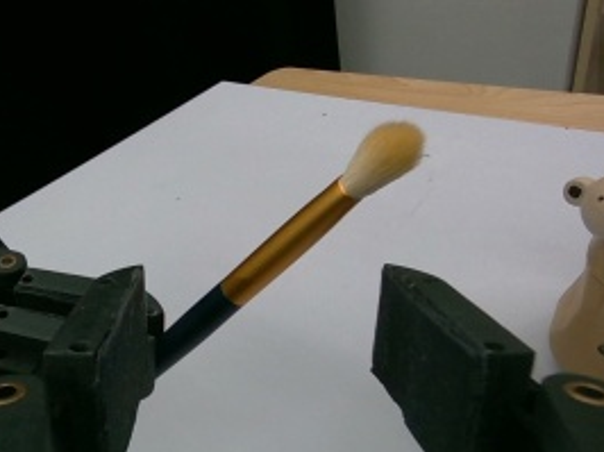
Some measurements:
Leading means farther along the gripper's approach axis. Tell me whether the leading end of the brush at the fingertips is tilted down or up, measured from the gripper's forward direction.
down
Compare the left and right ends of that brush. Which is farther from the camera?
left
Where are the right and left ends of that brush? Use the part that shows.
(x=418, y=129) and (x=150, y=365)
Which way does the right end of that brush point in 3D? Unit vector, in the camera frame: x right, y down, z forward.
x=0.66, y=-0.60, z=-0.45
